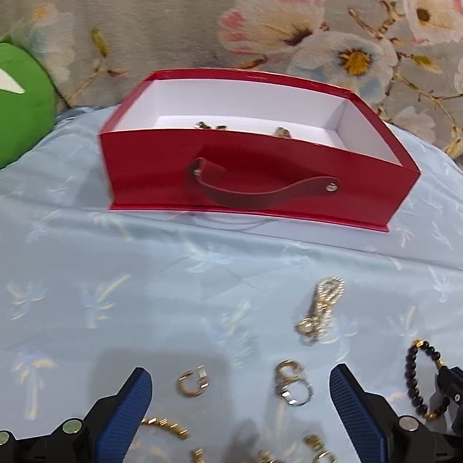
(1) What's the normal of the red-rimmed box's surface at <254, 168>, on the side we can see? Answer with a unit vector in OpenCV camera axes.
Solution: (-0.01, 0.73, -0.68)
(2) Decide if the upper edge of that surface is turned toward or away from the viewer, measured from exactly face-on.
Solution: Toward
